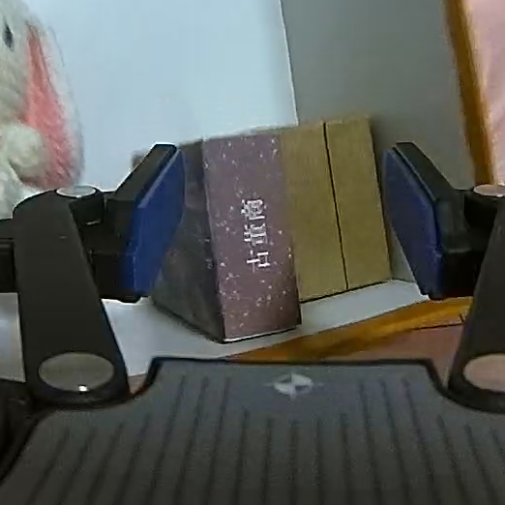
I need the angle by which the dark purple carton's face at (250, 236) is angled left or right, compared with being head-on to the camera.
right by 22 deg
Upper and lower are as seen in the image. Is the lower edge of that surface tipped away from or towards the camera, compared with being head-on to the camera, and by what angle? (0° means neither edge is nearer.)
away by 1 deg
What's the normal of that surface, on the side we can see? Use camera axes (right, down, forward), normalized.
(0.38, 0.04, -0.92)
